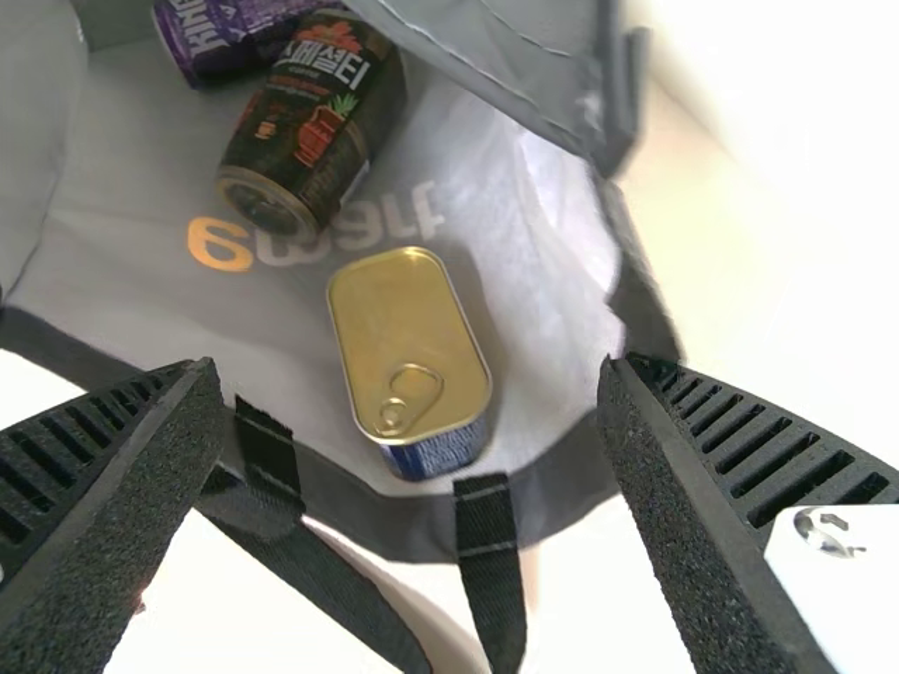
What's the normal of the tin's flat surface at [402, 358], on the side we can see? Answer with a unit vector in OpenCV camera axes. (-0.04, -0.52, -0.85)
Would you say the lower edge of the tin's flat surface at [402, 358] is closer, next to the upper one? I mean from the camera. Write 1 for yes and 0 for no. 1
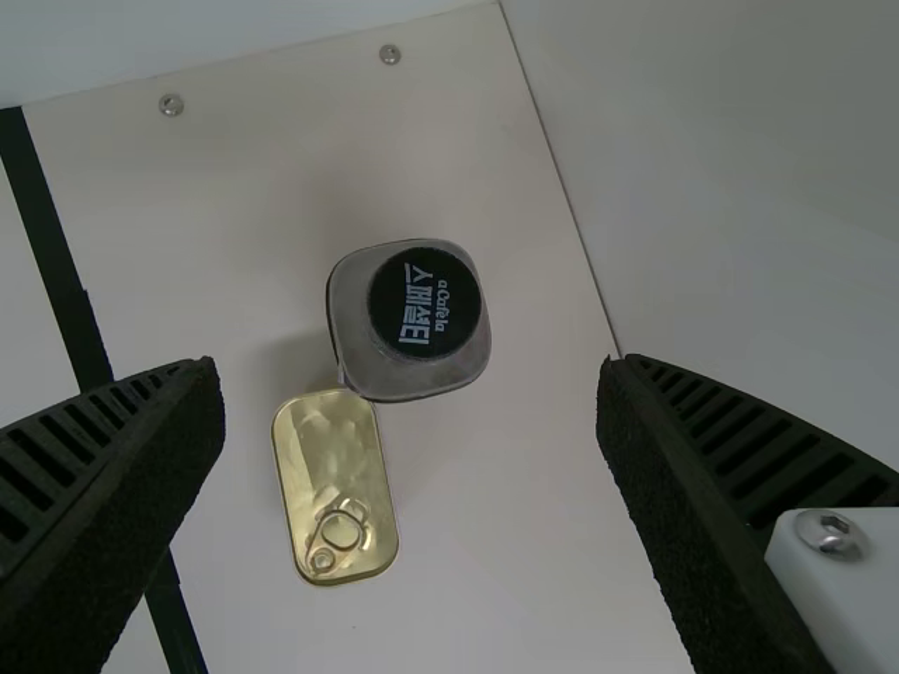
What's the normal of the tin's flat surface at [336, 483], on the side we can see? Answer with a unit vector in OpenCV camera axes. (0.16, -0.03, -0.99)
